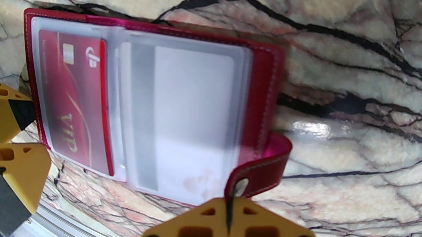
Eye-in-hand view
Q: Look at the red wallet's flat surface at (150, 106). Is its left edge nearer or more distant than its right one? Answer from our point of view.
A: More distant.
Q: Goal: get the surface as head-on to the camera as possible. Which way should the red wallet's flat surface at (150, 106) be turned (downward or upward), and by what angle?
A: Turn it 26° up.
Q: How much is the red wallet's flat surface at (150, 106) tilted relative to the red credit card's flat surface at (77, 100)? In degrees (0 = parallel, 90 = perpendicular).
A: 1°.
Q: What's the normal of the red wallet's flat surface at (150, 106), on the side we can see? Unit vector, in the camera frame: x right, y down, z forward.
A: x=-0.22, y=0.44, z=-0.87
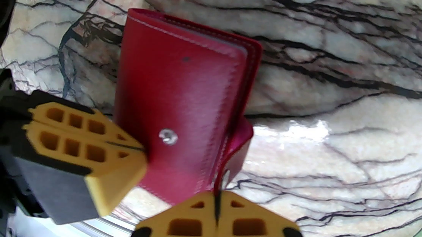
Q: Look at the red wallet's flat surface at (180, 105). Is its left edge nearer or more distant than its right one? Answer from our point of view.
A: More distant.
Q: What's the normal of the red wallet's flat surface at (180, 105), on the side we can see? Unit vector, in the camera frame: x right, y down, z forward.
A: x=-0.45, y=0.35, z=-0.82
